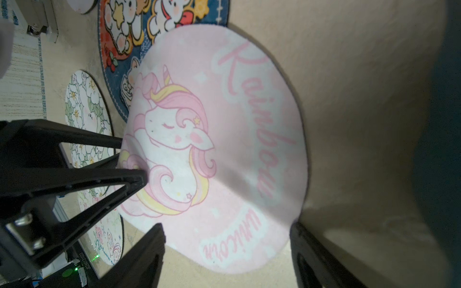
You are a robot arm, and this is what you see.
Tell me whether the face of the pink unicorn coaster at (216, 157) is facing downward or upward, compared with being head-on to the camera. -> Down.
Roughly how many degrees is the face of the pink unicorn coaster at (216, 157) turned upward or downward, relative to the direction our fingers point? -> 16° up.
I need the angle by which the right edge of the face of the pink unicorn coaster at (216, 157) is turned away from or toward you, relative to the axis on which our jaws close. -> 27° toward.
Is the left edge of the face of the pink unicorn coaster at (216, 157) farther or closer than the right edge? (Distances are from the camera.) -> Farther.
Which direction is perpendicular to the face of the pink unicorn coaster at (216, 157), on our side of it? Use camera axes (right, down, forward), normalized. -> x=-0.45, y=0.16, z=-0.88
